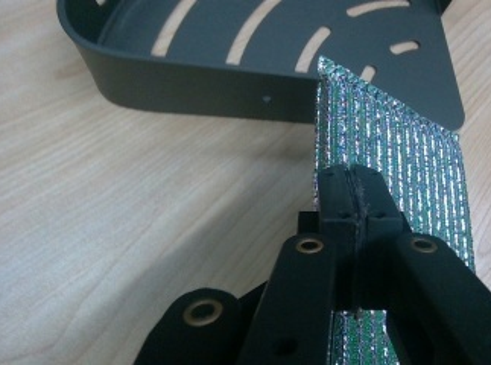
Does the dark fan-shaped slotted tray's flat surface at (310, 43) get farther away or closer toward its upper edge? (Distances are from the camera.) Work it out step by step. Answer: Normal (right, down, forward): [0.03, -0.36, -0.93]
Result: Farther away.
